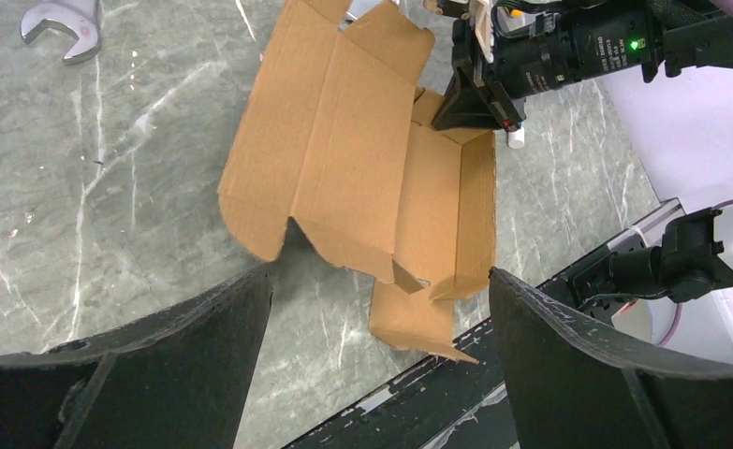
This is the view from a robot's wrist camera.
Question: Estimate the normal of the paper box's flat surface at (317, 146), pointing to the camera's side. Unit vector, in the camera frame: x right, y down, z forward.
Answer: [0.58, -0.20, -0.79]

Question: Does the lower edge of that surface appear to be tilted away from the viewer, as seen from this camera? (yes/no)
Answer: no

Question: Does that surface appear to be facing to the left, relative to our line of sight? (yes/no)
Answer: no

